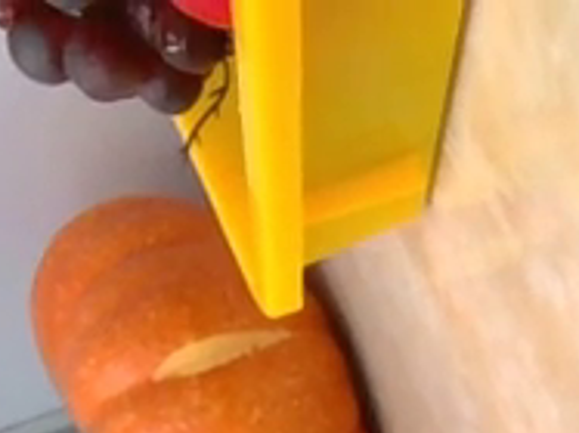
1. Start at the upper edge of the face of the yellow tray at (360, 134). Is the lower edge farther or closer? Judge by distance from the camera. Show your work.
Normal (right, down, forward): x=0.53, y=0.75, z=-0.40
Result: Farther
